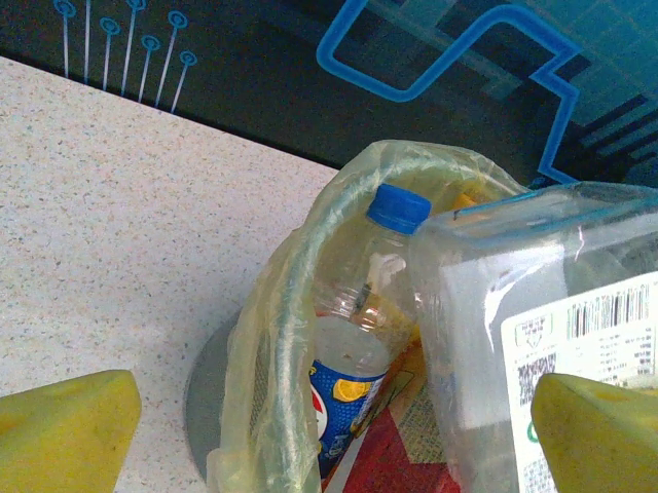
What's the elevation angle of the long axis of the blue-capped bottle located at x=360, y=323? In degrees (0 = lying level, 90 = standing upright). 27 degrees
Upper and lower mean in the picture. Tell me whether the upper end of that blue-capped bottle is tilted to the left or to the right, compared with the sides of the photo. right
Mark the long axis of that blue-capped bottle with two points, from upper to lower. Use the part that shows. x=389, y=184 and x=326, y=479
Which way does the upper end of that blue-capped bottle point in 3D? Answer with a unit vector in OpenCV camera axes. [0.21, -0.98, -0.03]
